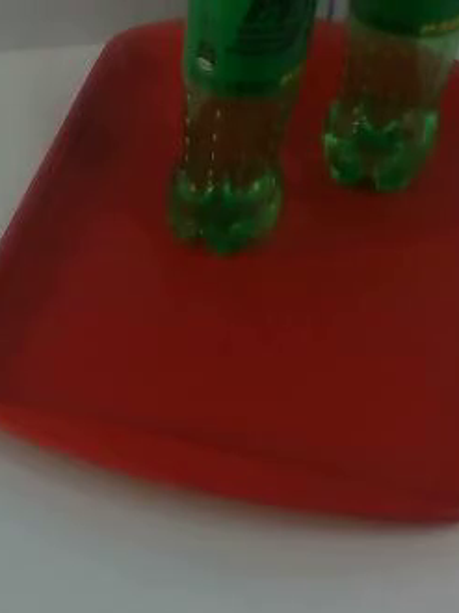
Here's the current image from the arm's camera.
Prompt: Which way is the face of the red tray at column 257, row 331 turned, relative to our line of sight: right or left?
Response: Right

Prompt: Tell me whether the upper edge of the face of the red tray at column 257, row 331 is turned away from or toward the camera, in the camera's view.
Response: Away from the camera

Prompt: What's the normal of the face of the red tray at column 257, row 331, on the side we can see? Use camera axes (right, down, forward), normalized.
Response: [0.12, -0.74, -0.67]

